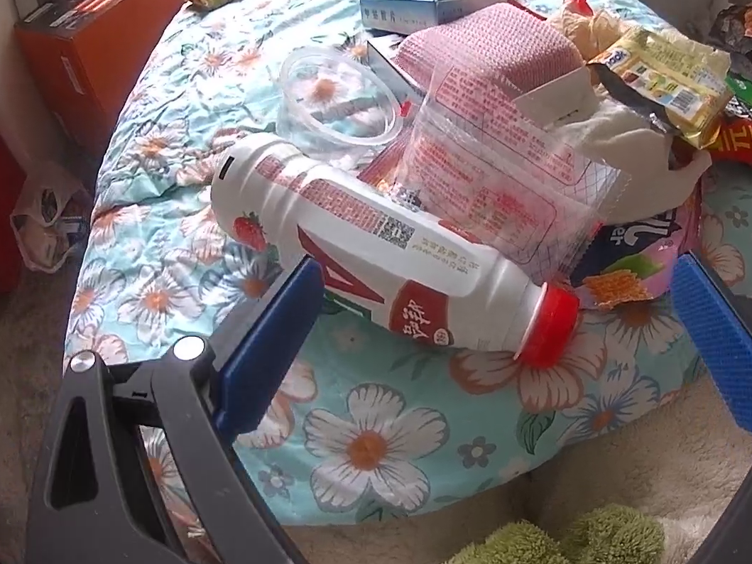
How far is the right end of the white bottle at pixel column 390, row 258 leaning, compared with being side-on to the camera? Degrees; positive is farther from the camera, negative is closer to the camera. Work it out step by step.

Ends: right column 567, row 343; left column 224, row 155
Axis, left to right (right, down, forward): [0.85, 0.47, -0.21]
Result: -15

